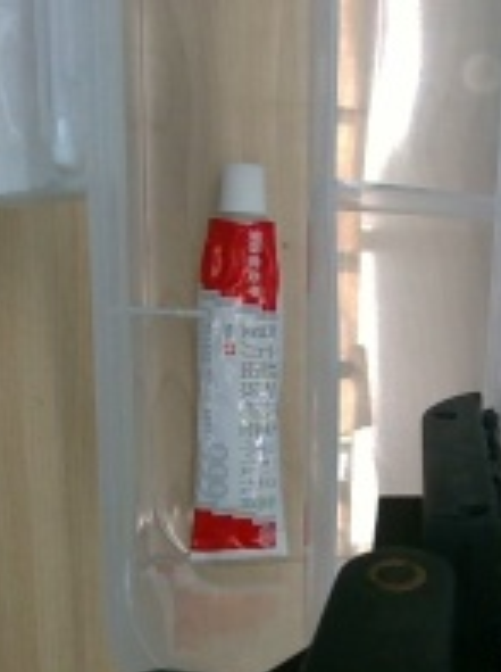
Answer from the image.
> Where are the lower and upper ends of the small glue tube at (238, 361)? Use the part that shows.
(235, 553) and (242, 163)
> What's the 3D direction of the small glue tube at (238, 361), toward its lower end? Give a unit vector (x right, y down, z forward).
x=-0.03, y=1.00, z=0.06
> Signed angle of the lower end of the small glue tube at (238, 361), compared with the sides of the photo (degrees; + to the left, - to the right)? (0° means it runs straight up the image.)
1
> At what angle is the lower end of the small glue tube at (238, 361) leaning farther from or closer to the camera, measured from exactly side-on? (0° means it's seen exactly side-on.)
5° farther from the camera
